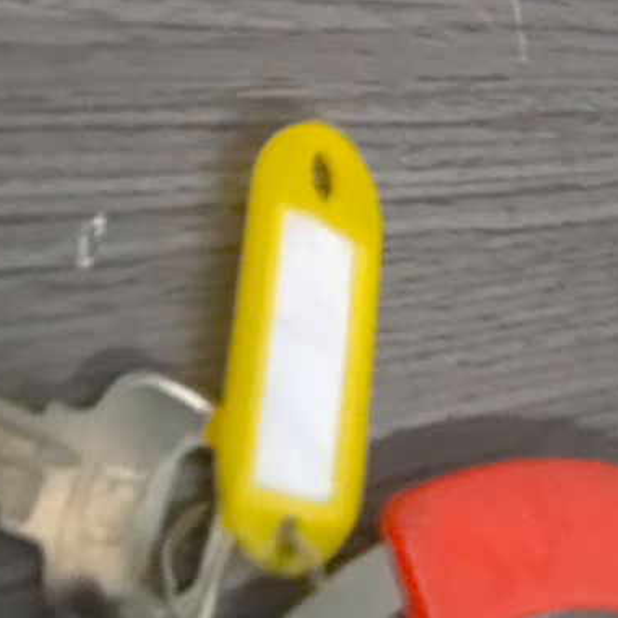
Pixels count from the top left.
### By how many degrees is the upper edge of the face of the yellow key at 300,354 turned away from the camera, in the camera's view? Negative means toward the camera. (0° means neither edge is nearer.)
6

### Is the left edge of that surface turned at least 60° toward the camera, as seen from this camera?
No.

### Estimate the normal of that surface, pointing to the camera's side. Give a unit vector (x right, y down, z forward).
[0.62, -0.12, -0.78]

